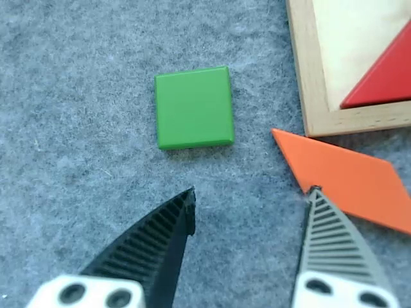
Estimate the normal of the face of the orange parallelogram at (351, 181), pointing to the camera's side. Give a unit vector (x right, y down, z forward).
x=-0.16, y=-0.05, z=-0.99
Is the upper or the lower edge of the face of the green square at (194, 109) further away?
the upper edge
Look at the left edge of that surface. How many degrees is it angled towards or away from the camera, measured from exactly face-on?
12 deg away from the camera
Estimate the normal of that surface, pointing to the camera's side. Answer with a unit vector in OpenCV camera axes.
x=-0.16, y=-0.09, z=-0.98
